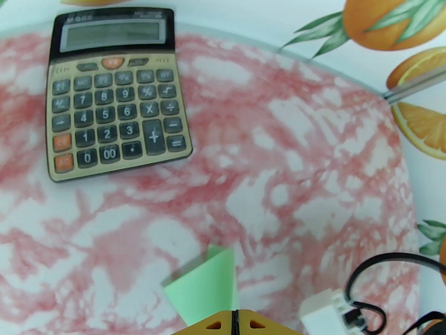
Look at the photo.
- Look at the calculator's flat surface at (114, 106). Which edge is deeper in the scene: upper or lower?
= Upper
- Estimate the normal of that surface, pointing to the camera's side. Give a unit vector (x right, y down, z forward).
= x=0.47, y=-0.16, z=-0.87
